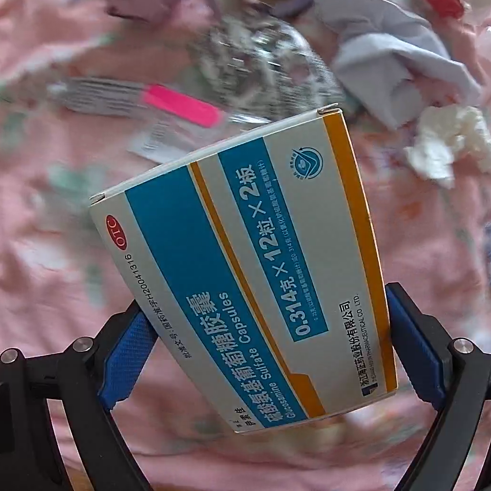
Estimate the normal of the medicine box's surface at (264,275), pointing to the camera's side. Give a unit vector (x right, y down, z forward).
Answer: x=-0.07, y=0.39, z=-0.92
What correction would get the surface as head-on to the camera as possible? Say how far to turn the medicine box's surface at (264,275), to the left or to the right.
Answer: turn it to the right by 1 degree
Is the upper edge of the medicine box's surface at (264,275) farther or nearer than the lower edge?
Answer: nearer
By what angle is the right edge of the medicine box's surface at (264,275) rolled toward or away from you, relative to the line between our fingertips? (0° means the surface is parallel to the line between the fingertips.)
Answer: 0 degrees
